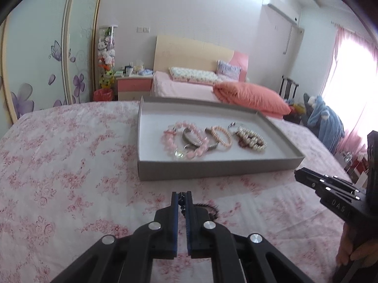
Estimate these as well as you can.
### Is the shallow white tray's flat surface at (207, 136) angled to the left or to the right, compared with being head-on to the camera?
right

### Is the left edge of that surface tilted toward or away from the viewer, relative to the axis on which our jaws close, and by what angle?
toward by 8 degrees

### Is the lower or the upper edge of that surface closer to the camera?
lower

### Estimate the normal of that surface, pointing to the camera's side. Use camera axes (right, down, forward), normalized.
x=0.19, y=-0.79, z=-0.59

